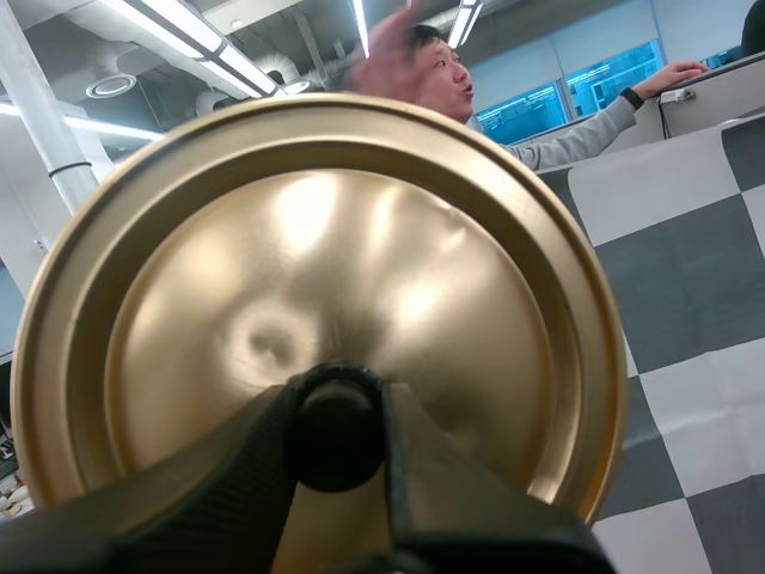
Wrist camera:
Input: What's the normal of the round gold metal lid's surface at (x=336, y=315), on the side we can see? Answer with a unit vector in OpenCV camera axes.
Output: x=0.05, y=-0.03, z=-1.00
